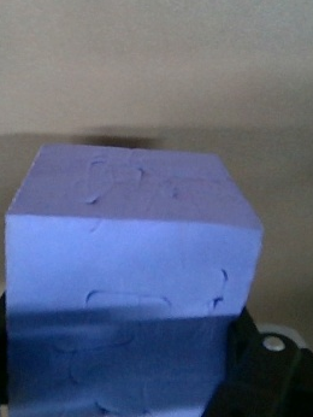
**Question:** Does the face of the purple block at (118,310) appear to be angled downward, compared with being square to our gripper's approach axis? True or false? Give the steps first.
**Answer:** Normal (right, down, forward): [0.12, 0.42, -0.90]
Fingers: [0.00, -0.25, 0.97]
Result: True

